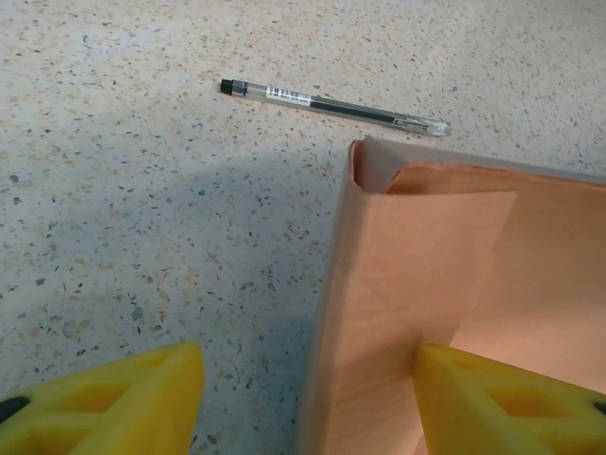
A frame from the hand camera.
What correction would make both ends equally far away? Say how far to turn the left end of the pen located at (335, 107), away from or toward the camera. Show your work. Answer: Ends: left (220, 84); right (451, 132)
Axis, right to left (right, down, forward): x=-0.97, y=-0.15, z=-0.17
Result: turn it away from the camera by 12 degrees
